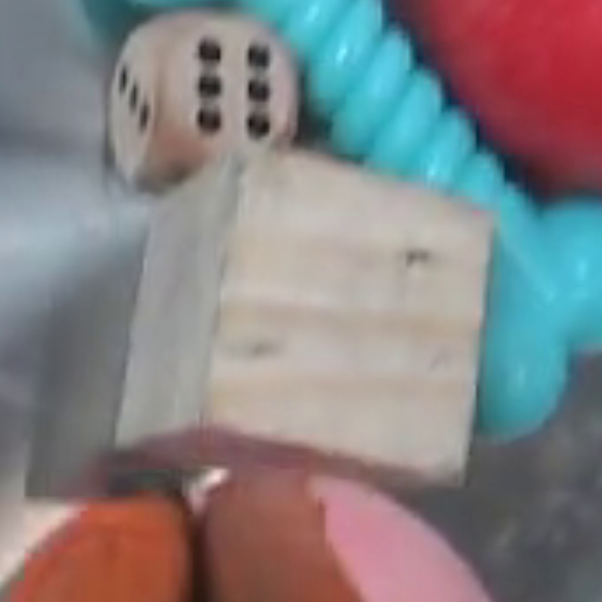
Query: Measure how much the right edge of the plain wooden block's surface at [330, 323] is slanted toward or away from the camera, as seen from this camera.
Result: away from the camera by 25 degrees
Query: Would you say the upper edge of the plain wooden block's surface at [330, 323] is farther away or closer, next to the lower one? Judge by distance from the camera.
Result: farther away
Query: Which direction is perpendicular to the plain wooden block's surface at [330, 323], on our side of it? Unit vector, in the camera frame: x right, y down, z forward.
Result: x=0.40, y=-0.17, z=-0.90
